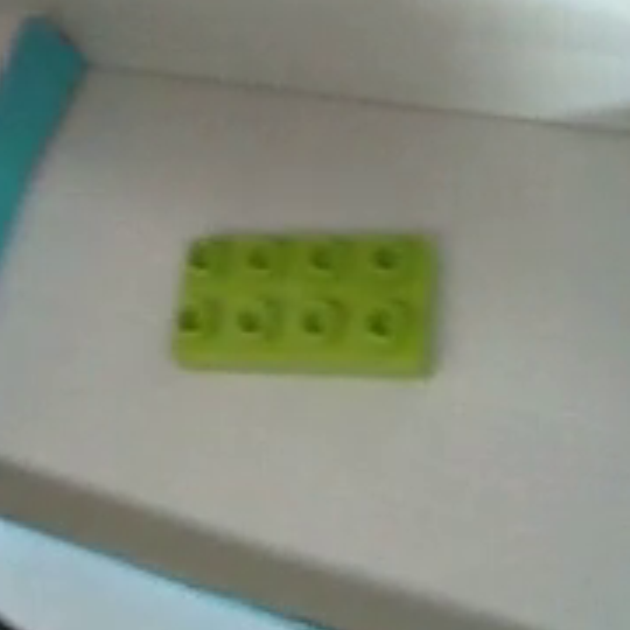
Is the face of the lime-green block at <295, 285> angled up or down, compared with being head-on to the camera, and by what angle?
27° up
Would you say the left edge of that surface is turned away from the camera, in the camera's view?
yep
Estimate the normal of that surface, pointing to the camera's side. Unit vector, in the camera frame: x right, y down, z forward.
x=-0.29, y=-0.41, z=-0.87
